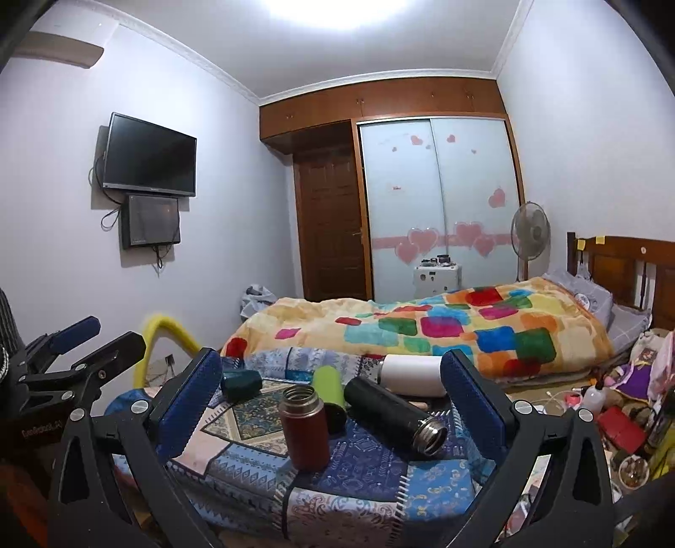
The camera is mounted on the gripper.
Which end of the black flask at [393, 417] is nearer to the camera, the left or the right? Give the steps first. Ends: right [442, 446]; left [346, 385]
Axis, left to right (right, down, forward): [0.51, 0.04, -0.86]
Result: right
